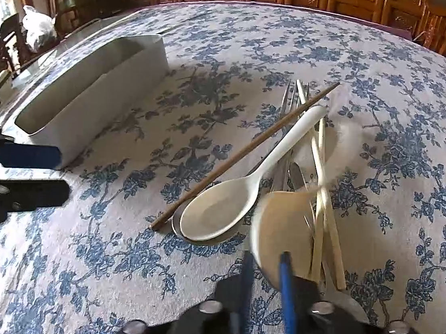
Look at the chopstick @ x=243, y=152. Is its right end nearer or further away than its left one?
Further away.
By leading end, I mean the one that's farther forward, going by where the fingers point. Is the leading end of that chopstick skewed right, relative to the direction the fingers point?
Yep.
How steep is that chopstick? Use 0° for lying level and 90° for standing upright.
8 deg.
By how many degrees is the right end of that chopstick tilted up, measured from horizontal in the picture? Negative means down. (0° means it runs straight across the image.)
37
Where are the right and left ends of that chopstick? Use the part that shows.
x=340, y=83 and x=151, y=228
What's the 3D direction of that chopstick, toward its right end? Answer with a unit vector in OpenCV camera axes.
x=0.77, y=-0.60, z=0.23
